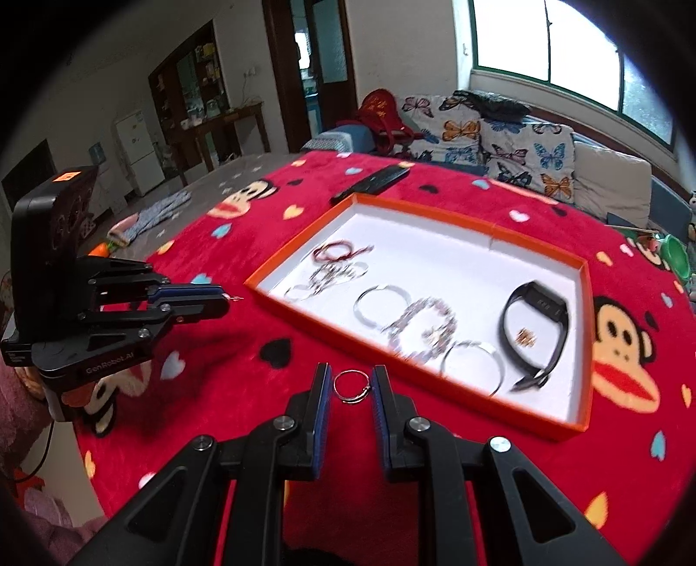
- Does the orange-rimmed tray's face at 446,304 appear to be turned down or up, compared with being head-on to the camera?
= up
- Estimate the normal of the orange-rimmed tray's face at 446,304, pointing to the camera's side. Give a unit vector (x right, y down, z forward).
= x=-0.14, y=-0.72, z=-0.68
